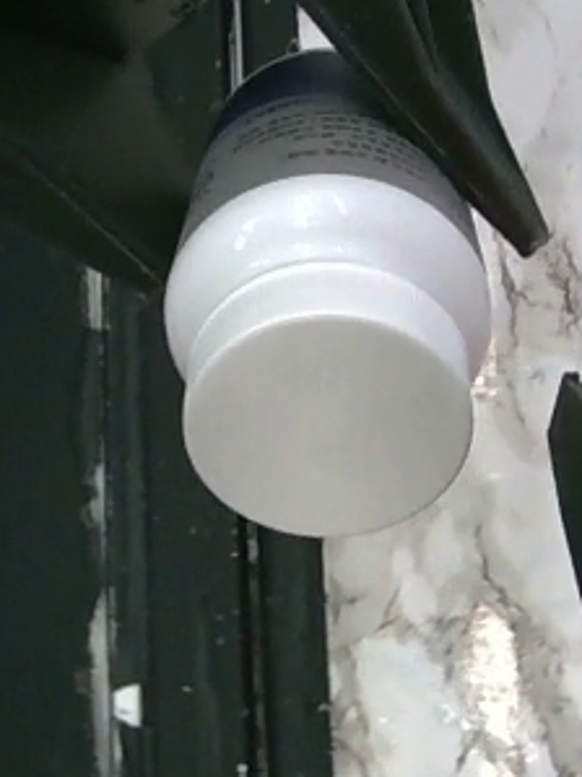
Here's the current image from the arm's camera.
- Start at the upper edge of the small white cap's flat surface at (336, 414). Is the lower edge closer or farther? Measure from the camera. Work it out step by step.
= Normal (right, down, forward): (-0.08, 0.53, -0.84)
Result: Farther.
